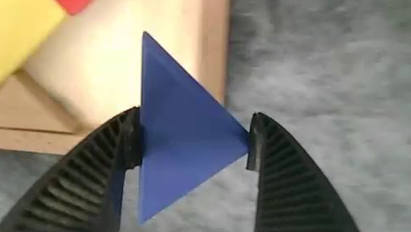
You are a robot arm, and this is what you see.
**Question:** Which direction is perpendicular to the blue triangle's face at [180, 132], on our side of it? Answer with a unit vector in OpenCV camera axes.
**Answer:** (0.00, 0.59, -0.80)

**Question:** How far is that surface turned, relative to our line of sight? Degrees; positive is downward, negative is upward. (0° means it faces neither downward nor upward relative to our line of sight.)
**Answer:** 39

